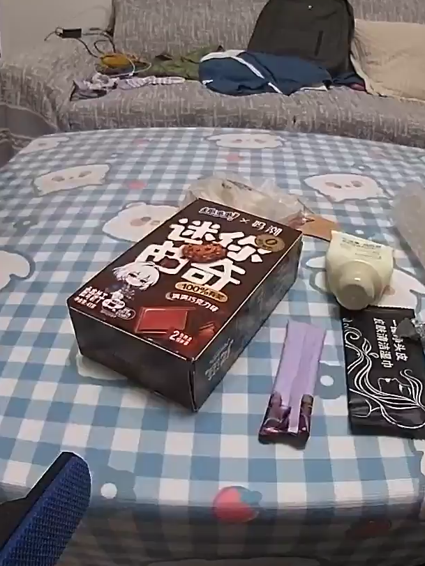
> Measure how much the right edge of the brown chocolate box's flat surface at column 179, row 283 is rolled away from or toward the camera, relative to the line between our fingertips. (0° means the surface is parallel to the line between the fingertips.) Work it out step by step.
Normal (right, down, forward): x=0.03, y=-0.78, z=-0.62
Line between the fingertips: x=0.99, y=0.00, z=-0.10
Result: 5 deg away from the camera
